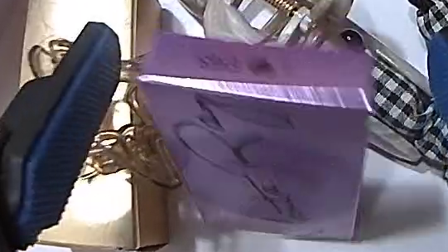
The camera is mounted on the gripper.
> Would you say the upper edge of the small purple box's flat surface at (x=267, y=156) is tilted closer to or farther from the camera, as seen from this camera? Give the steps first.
Normal (right, down, forward): [-0.21, 0.84, -0.50]
Result: closer
